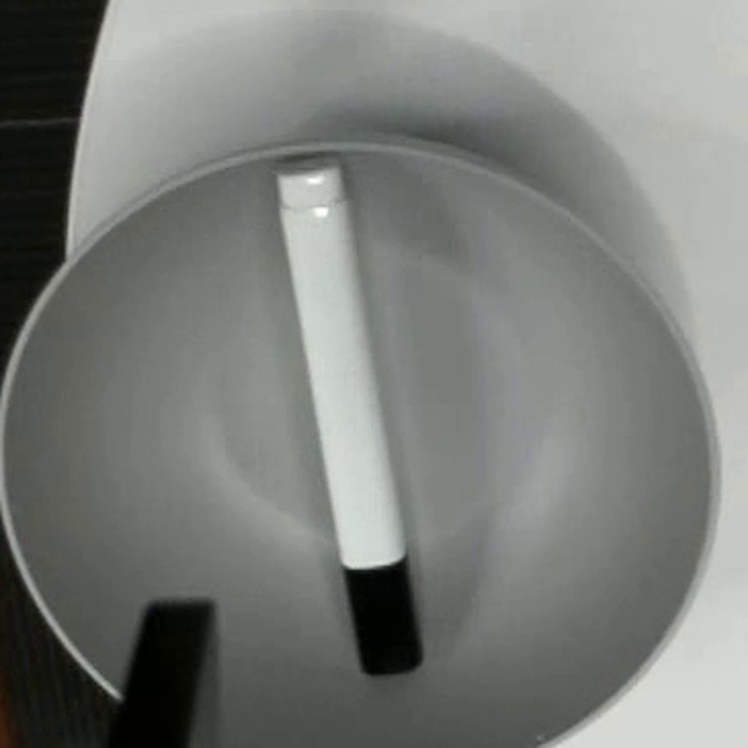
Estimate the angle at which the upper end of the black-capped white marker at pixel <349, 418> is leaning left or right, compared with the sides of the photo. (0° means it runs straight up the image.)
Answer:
Left by 10°
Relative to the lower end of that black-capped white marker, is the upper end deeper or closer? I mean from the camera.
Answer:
Closer
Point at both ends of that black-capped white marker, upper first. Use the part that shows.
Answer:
<304, 158> and <394, 673>
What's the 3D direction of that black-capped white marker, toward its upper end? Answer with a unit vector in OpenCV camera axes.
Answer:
x=-0.15, y=-0.91, z=-0.38
